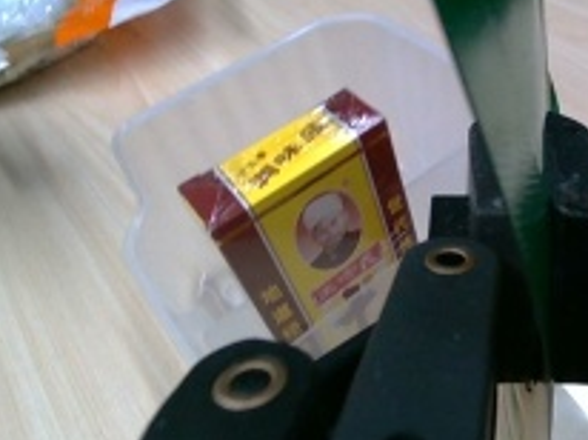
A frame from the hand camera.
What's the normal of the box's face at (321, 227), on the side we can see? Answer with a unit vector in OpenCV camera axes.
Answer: x=0.47, y=0.57, z=-0.67
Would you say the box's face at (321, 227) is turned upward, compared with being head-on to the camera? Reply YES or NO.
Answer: NO
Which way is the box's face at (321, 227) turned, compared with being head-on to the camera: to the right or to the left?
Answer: Right
